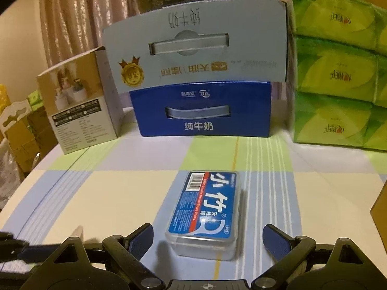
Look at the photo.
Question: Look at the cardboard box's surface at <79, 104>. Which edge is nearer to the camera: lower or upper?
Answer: upper

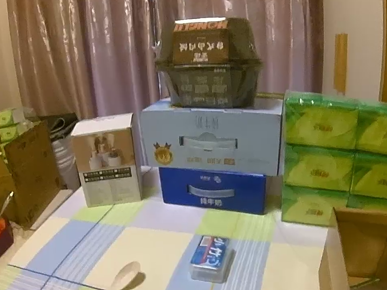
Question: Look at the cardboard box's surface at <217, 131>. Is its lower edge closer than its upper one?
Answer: no

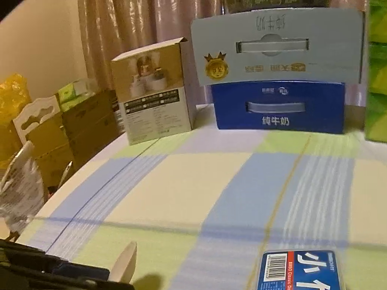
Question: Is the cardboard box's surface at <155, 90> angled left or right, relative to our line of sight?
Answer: left

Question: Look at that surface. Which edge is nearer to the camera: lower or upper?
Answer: upper

